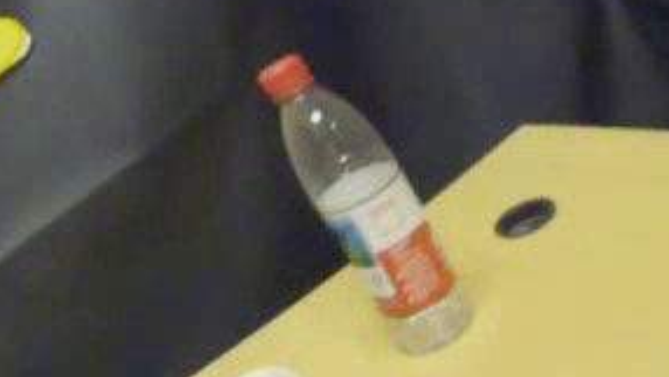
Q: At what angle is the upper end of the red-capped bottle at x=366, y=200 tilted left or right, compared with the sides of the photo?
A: left by 31 degrees
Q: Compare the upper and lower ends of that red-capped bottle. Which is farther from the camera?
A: the lower end
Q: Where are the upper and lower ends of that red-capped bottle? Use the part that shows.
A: x=273, y=62 and x=443, y=346
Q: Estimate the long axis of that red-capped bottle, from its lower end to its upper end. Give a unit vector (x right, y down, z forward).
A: [-0.48, -0.87, -0.10]
